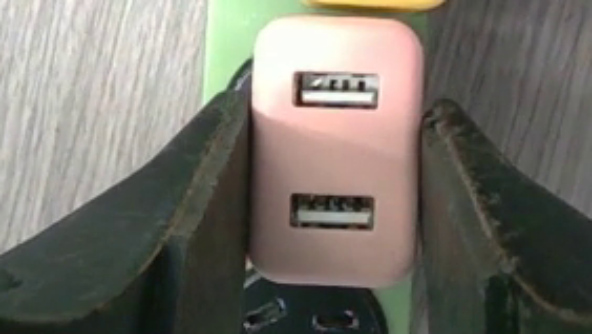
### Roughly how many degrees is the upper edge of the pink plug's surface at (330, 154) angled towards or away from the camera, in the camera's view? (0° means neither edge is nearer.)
towards the camera by 5°

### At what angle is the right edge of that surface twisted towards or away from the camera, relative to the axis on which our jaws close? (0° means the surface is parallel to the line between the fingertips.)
away from the camera by 1°

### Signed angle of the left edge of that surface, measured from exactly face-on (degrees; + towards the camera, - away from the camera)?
0

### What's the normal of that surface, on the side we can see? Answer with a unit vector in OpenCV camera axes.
[-0.04, 0.10, -0.99]

